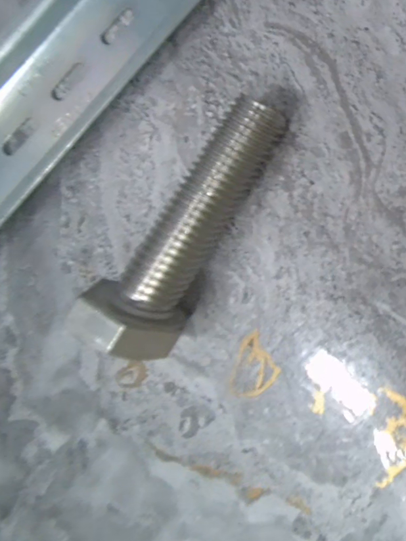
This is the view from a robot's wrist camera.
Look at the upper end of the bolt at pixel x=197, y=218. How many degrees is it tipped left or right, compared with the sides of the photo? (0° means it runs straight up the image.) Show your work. Ends: upper x=270, y=104; lower x=109, y=354
Result: Right by 33 degrees.
